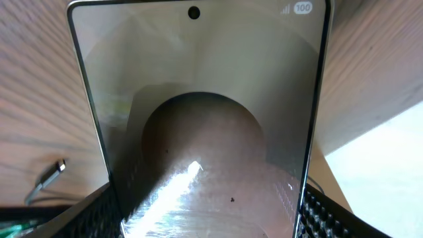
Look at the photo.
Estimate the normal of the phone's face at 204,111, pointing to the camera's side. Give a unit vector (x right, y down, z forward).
[-0.03, 0.37, -0.93]
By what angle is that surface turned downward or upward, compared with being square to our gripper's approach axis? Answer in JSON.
{"direction": "up", "degrees": 4}
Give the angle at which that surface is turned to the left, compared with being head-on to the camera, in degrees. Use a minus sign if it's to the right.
4
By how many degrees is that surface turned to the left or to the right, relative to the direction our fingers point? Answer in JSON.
{"direction": "left", "degrees": 1}
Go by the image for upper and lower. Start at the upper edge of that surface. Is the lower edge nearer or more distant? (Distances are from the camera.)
more distant
